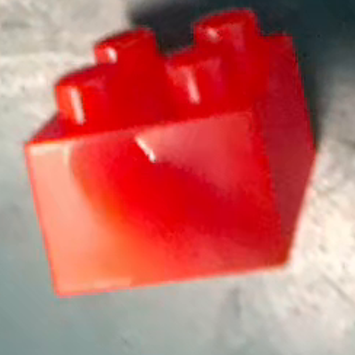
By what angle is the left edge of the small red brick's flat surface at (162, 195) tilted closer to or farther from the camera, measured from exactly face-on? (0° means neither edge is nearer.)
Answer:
11° farther from the camera
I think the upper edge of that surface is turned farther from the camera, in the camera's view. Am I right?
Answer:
no
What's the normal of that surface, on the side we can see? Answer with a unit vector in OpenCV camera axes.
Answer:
[-0.16, 0.44, -0.88]
